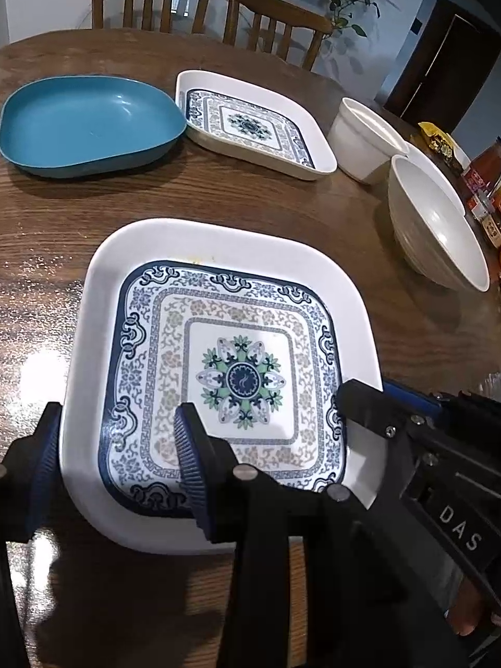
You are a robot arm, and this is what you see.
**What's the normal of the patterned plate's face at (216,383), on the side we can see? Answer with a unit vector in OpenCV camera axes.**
[0.42, -0.36, -0.83]

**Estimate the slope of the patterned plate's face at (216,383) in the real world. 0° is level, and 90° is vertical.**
1°

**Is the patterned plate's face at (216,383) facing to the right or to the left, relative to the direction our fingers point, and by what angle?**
right by 4°

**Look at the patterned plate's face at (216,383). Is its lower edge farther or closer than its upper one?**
closer

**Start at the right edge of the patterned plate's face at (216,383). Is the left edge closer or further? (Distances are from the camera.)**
closer

